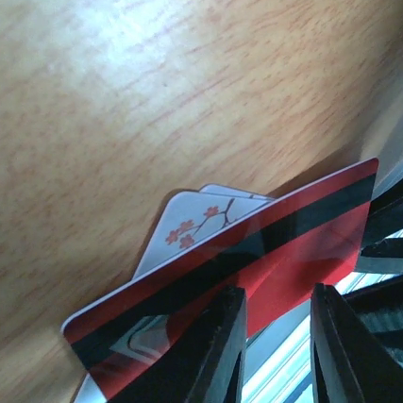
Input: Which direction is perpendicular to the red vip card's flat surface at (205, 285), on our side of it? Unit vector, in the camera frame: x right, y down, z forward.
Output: [0.51, 0.51, -0.69]
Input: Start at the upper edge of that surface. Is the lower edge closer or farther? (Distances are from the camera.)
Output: Farther
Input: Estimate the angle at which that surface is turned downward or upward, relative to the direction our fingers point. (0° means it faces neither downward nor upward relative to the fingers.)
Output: Downward by 11°
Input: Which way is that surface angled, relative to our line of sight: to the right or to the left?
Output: To the right
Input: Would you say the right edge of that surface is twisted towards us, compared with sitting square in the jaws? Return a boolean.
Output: False
